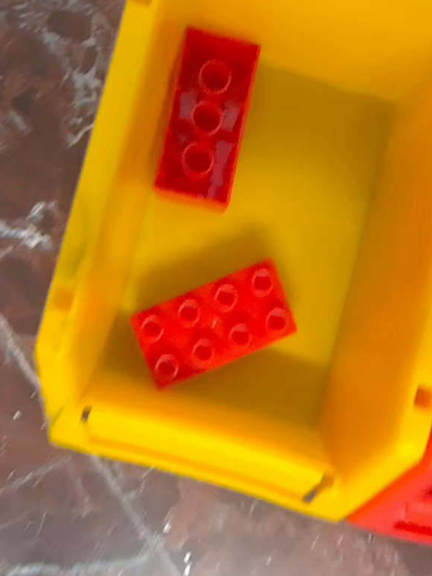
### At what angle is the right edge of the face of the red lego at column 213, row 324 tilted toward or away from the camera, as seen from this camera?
2 deg away

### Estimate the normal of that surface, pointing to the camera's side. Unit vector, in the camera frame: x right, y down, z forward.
(0.04, -0.01, -1.00)

